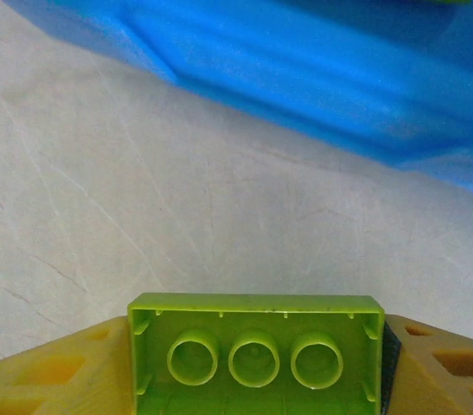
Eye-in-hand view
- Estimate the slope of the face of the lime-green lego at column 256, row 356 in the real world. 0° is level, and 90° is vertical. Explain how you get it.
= Normal (right, down, forward): [-0.12, 0.06, -0.99]
Up: [-0.11, 0.02, -0.99]
Result: 3°
